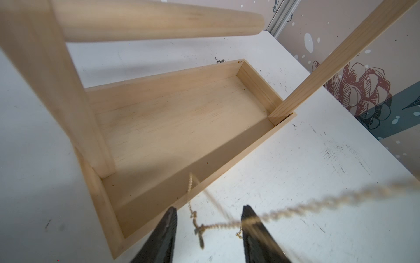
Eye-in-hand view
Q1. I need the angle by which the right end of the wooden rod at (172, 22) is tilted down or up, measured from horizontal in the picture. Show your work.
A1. Ends: right (264, 21); left (58, 24)
Result: 1 degree up

